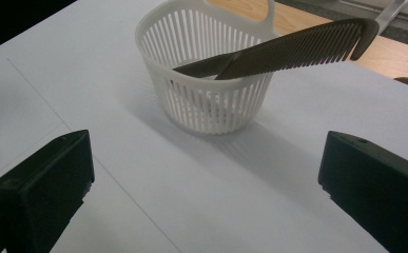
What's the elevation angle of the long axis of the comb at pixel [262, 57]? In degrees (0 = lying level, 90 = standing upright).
36 deg.
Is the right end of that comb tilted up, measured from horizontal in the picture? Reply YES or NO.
YES
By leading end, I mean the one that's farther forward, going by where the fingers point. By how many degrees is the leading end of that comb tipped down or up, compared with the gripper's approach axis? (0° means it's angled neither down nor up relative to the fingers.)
Down by 13 deg.
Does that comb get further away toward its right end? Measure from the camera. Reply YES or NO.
NO
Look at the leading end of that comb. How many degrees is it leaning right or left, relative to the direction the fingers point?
Left by 34 deg.
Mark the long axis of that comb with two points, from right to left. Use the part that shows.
[378, 33] and [175, 76]
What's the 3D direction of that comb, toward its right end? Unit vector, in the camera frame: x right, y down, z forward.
[0.63, 0.07, -0.78]
